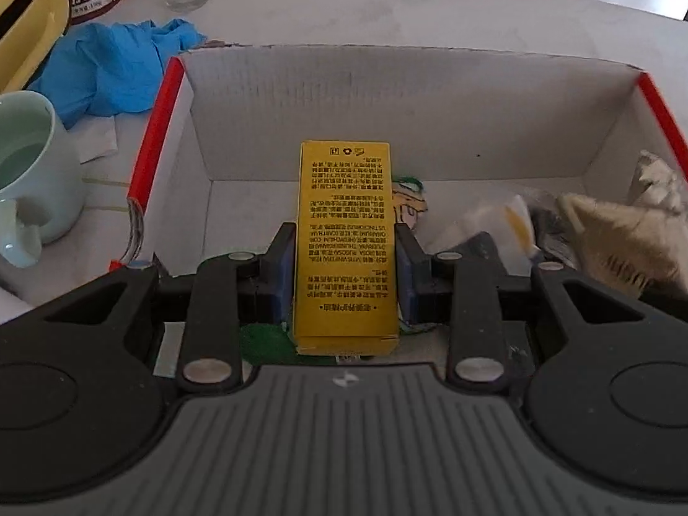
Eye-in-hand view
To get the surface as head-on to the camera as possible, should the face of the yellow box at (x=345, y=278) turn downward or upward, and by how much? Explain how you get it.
Normal (right, down, forward): [0.02, -0.27, -0.96]
Result: turn it 13° downward
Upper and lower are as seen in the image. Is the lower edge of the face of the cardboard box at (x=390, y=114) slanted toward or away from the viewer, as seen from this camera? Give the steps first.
Normal (right, down, forward): [0.03, 0.86, -0.51]
Result: away from the viewer
